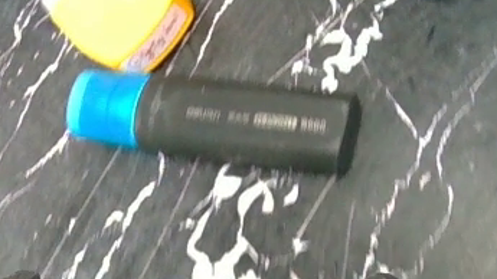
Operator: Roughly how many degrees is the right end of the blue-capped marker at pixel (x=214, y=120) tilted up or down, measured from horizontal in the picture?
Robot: Down by 8°.
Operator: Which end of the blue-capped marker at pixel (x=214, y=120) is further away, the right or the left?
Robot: The left end.
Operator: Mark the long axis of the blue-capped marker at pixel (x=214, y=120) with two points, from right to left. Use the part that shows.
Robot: (x=356, y=139) and (x=68, y=101)
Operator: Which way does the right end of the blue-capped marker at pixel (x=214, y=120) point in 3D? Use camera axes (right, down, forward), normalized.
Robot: x=0.90, y=0.13, z=-0.41
